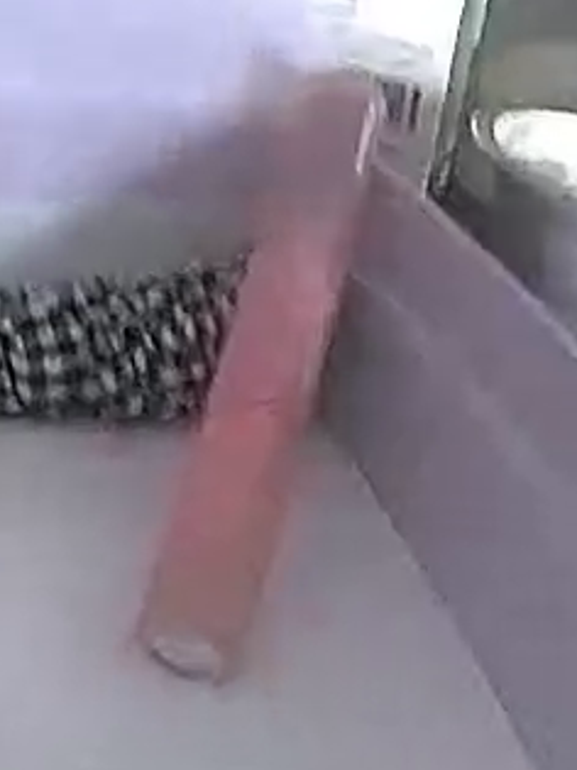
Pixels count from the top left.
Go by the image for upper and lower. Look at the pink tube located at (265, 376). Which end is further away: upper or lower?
the upper end
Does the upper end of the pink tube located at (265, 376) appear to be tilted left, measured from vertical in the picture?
no
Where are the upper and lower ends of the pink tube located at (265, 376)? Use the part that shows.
(343, 79) and (181, 675)
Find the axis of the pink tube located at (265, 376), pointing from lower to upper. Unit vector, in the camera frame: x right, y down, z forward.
(0.21, -0.76, 0.61)
